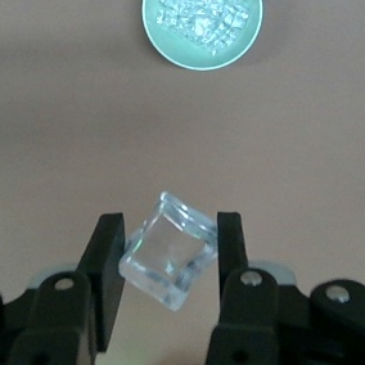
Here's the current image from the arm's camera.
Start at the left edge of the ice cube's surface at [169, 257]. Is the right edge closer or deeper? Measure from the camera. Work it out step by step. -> Normal (right, down, forward): x=0.16, y=-0.24, z=-0.96
Result: deeper
